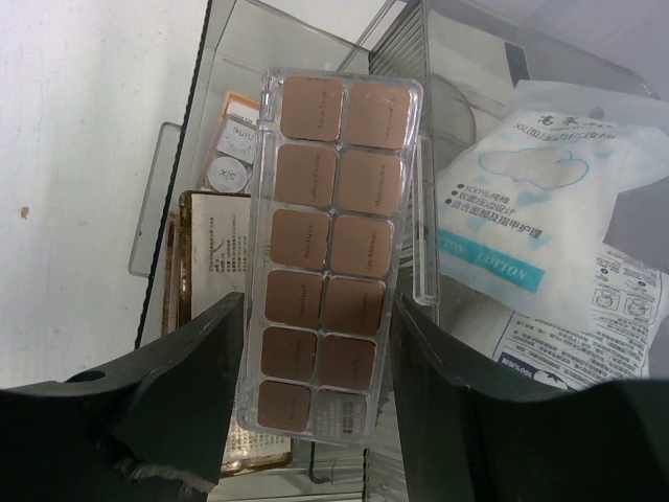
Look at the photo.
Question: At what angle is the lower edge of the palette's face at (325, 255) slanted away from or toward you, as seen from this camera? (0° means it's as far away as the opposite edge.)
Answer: Away by 10 deg.

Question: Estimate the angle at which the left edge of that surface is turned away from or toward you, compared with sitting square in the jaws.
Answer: Away by 3 deg.

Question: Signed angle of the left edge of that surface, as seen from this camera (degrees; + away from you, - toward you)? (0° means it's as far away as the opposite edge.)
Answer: 4

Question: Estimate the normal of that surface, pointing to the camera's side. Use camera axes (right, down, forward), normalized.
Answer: [-0.06, 0.16, -0.99]

